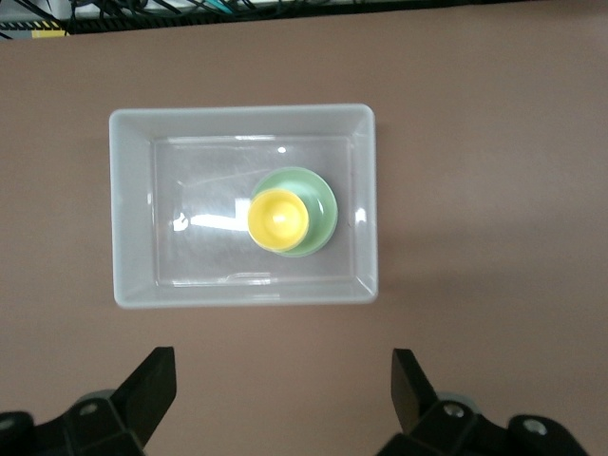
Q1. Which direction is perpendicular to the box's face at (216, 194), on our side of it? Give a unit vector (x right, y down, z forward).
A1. x=0.02, y=0.02, z=-1.00

